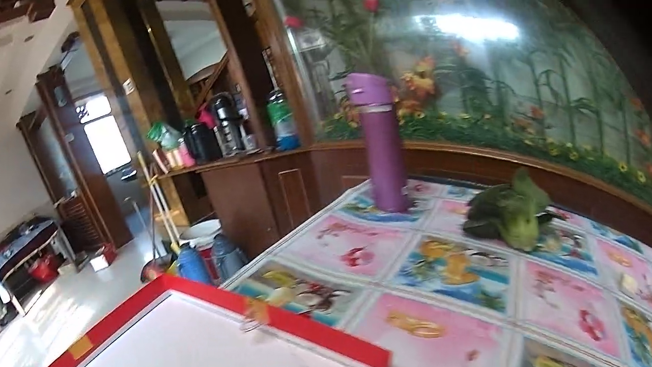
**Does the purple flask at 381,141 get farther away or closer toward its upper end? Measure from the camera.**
Closer

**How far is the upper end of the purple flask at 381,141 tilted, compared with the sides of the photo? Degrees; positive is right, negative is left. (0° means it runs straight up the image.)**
-12

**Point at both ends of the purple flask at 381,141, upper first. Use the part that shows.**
364,72 and 393,212

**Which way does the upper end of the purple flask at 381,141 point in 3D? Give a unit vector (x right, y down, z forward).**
(-0.19, -0.95, -0.26)

